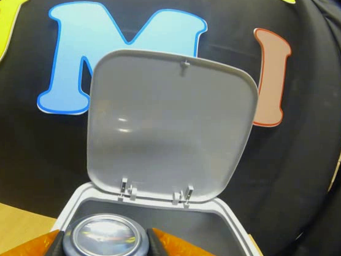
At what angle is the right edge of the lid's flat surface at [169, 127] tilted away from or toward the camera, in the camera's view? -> 6° away.
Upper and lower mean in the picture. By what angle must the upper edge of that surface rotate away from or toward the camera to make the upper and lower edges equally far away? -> Turn it 19° away from the camera.
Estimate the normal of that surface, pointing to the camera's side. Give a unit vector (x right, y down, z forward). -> x=0.11, y=0.33, z=-0.94
